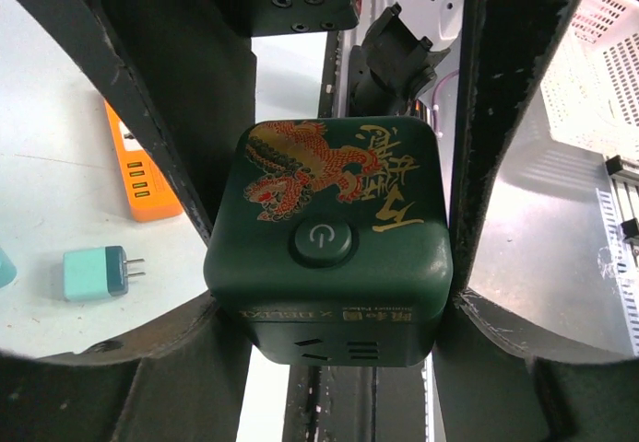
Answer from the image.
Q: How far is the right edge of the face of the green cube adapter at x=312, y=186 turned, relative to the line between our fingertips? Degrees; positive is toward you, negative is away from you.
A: 4
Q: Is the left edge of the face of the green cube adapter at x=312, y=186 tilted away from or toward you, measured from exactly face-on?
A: Away from me
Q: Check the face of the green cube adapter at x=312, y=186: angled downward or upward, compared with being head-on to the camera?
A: Upward
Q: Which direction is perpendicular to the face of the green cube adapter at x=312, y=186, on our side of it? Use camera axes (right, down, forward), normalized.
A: (-0.14, -0.56, -0.82)
